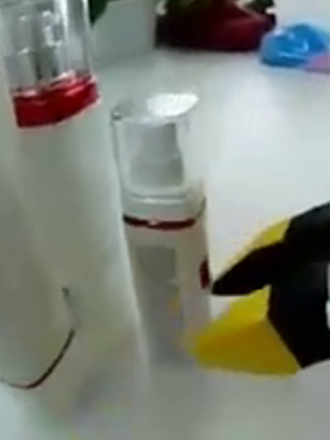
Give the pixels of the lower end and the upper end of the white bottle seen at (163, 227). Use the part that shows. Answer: (178, 360) and (151, 93)
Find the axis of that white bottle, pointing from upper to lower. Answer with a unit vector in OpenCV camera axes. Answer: (0.09, 0.89, 0.46)
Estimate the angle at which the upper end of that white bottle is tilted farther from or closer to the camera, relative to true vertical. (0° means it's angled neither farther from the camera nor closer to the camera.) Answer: 4° farther
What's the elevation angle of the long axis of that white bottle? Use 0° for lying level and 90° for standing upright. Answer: 86°
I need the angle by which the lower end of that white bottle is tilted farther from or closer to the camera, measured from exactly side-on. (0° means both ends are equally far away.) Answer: 31° farther
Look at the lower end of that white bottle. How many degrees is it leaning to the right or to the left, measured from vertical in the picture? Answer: 6° right
